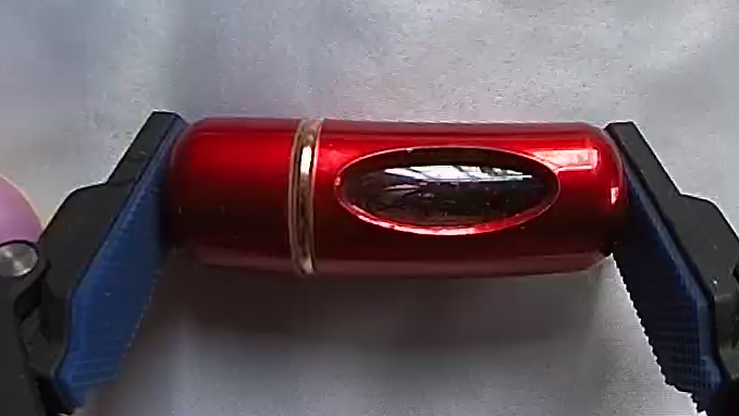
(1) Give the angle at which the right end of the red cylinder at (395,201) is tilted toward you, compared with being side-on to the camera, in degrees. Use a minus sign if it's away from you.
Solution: 0
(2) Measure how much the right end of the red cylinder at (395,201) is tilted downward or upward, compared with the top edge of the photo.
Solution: 3 deg down.
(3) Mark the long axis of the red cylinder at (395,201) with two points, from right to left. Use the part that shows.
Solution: (625,202) and (165,181)
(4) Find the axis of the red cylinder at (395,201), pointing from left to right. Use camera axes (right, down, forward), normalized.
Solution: (1.00, 0.05, -0.03)
